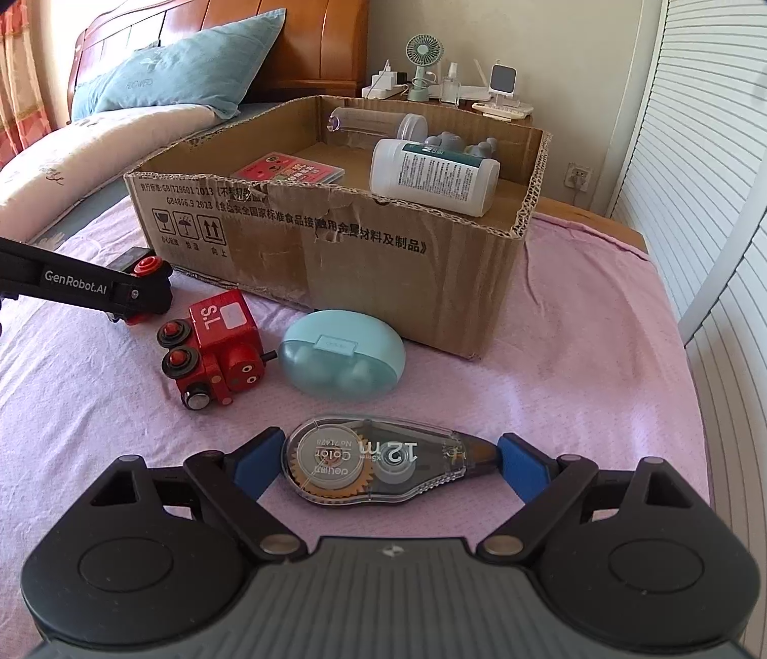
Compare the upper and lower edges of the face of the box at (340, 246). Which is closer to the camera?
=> Upper.
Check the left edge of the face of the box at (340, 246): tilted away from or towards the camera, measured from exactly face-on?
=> Away.
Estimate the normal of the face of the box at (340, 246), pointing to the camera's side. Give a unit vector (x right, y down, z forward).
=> [-0.39, 0.64, -0.66]
